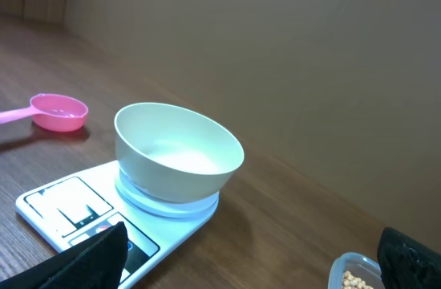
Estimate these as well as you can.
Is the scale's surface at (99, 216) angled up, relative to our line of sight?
yes
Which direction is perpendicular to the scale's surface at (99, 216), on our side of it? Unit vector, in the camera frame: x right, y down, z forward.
(0.30, -0.79, -0.53)
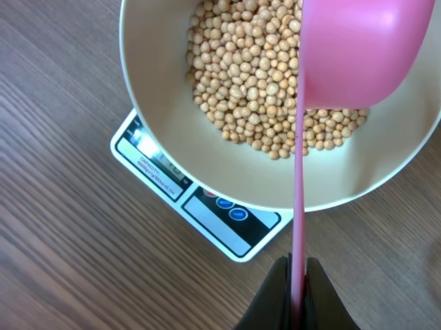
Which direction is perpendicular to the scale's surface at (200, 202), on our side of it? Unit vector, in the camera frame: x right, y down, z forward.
(-0.34, 0.26, -0.90)
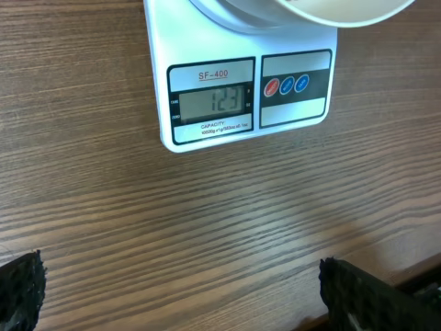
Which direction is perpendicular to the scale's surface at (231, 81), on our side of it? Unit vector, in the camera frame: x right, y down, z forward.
(0.46, 0.35, -0.82)
